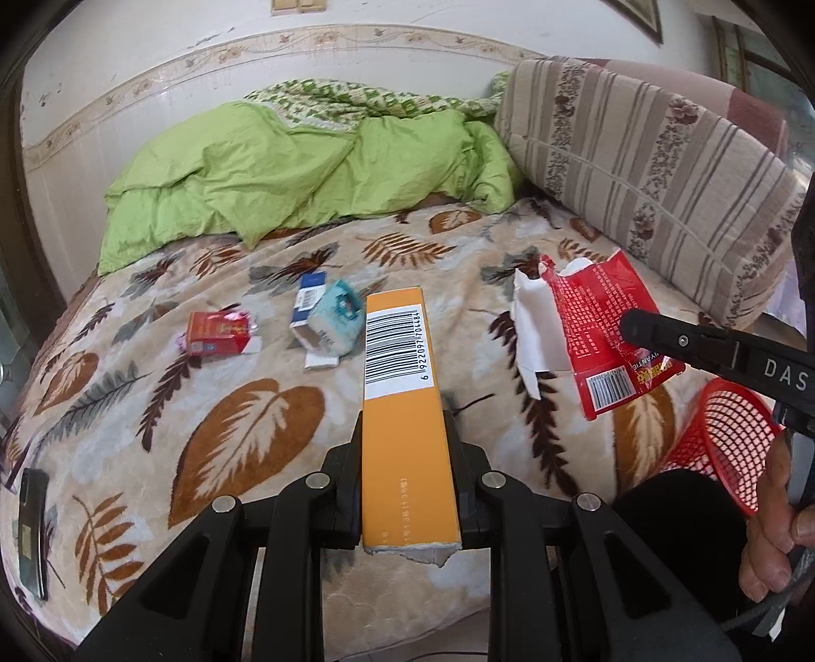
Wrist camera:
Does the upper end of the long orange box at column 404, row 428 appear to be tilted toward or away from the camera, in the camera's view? Away.
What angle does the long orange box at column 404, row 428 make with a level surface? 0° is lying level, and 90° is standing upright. 6 degrees.
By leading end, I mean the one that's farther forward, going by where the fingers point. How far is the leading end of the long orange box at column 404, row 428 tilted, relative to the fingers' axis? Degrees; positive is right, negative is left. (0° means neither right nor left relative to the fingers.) -3
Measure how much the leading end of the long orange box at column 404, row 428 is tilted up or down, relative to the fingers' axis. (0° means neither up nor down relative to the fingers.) 31 degrees up.
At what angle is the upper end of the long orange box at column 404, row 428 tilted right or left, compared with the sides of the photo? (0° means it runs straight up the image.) 3 degrees left.
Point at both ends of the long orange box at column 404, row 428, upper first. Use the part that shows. column 397, row 288 and column 411, row 567
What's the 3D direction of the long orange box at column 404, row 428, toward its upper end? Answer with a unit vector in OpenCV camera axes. (-0.05, -0.70, 0.71)
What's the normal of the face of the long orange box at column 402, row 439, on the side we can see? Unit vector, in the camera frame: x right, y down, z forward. (-0.17, -0.70, -0.69)
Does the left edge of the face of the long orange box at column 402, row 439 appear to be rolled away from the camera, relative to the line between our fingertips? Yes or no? Yes.
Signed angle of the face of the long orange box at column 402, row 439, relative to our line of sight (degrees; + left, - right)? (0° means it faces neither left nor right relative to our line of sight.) 12
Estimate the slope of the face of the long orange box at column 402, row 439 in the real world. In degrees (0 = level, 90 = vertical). 12 degrees.
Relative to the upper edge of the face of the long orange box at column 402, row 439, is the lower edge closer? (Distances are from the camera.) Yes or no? Yes.
